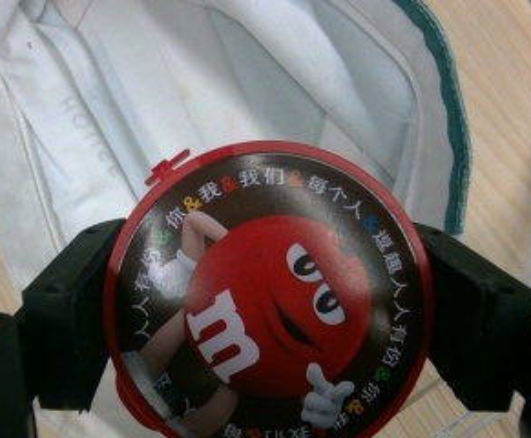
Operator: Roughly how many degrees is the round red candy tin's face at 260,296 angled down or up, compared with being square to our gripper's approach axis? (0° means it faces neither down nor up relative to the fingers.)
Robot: 18 deg up.
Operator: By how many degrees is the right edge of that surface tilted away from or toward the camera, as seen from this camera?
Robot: 4 deg away from the camera.
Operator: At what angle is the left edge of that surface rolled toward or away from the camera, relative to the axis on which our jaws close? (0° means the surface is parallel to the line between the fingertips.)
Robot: 1 deg away from the camera.
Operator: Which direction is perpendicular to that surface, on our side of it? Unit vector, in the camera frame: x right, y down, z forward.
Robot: [0.09, 0.00, -1.00]
